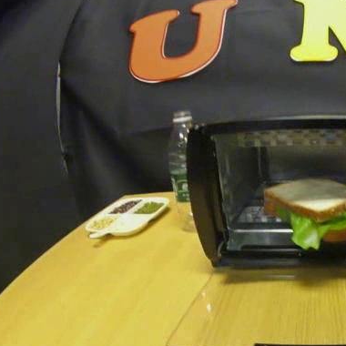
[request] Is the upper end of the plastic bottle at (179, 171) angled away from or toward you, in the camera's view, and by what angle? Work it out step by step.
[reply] Ends: upper (178, 111); lower (185, 231)
Axis, lower to upper (right, down, forward): x=-0.10, y=-0.99, z=-0.04
Result: 2 degrees toward.
